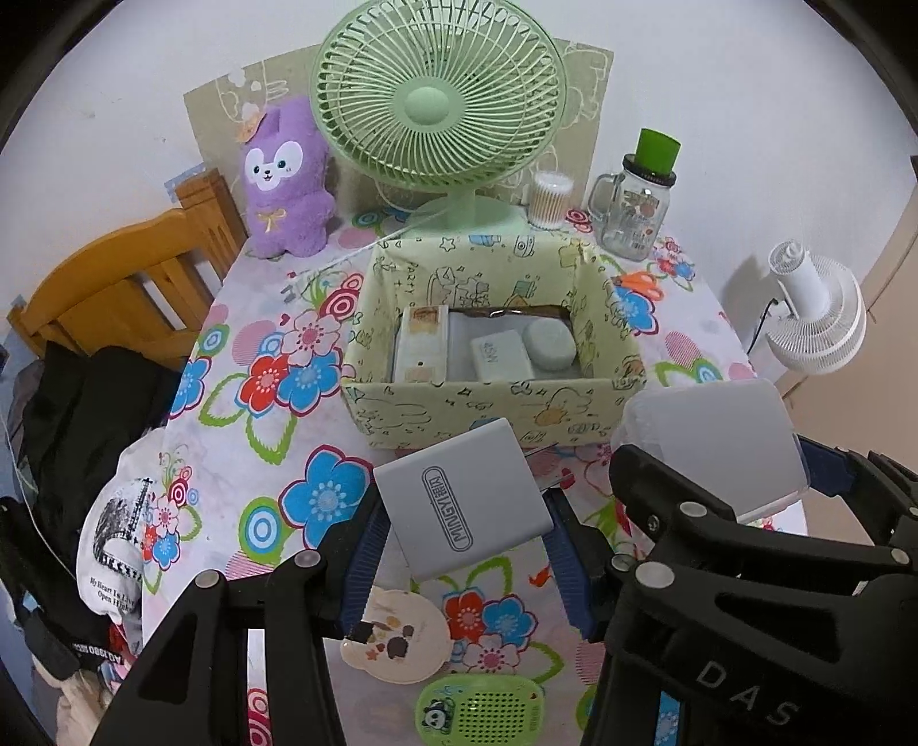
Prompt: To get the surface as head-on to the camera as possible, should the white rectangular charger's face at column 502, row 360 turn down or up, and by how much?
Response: turn it 36° down

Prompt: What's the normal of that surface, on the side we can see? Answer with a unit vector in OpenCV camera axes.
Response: (-0.17, -0.56, -0.81)

